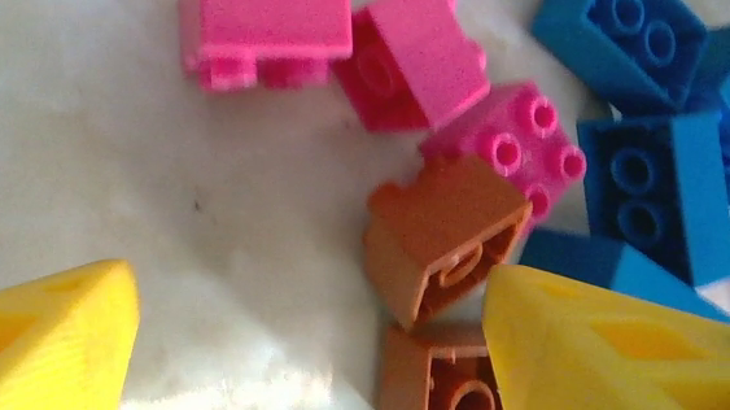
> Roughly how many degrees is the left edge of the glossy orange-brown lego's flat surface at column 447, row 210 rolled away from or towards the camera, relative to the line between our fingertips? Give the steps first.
Normal (right, down, forward): [0.02, -0.54, -0.84]
Line between the fingertips: [0.99, 0.00, 0.11]
Result: 4 degrees away
